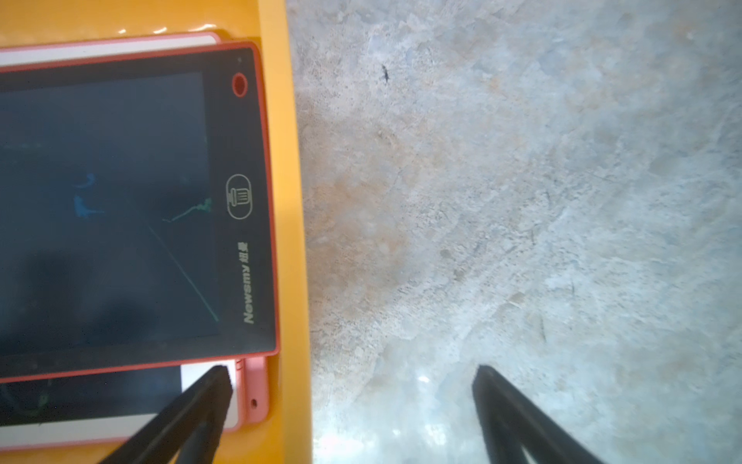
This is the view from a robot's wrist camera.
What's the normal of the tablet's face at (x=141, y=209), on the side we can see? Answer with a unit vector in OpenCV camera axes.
(0.07, 0.03, -1.00)
